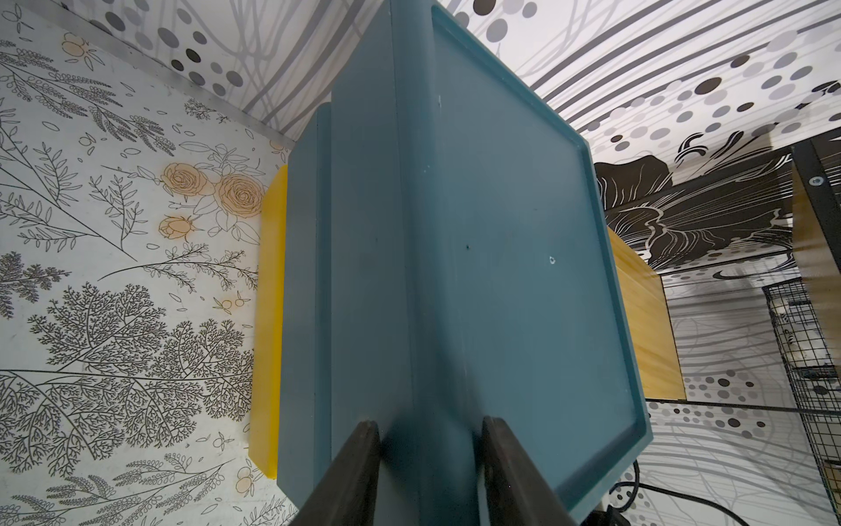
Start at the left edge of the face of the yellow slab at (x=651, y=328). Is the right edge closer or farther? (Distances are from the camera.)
farther
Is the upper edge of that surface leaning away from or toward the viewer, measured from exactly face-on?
away
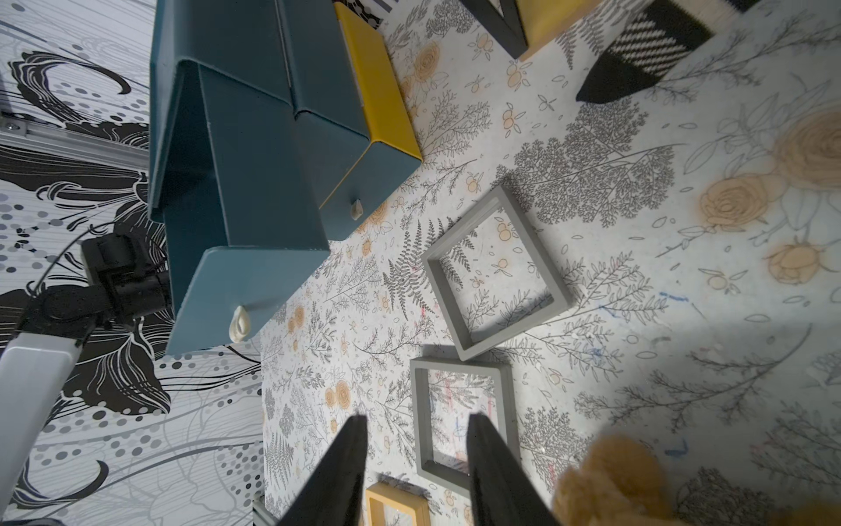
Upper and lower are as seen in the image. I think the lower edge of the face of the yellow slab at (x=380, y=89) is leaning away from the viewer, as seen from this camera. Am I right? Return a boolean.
false
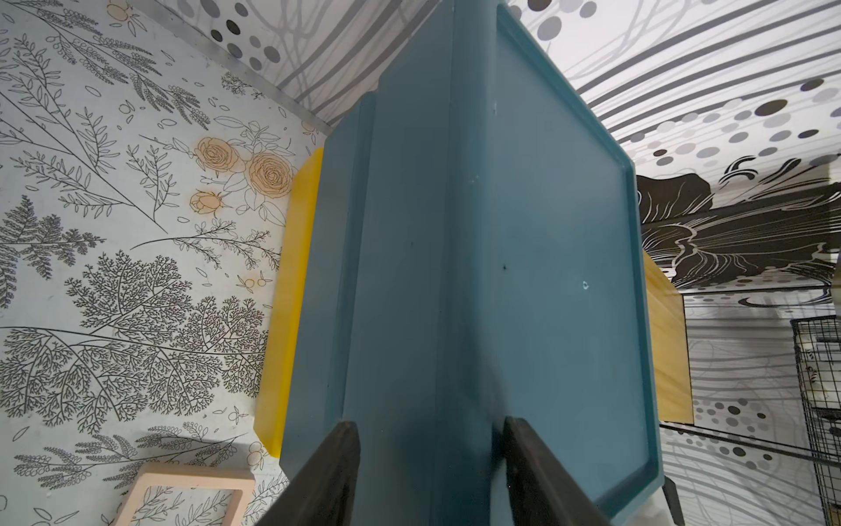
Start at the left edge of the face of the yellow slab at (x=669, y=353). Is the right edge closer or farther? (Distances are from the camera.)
farther
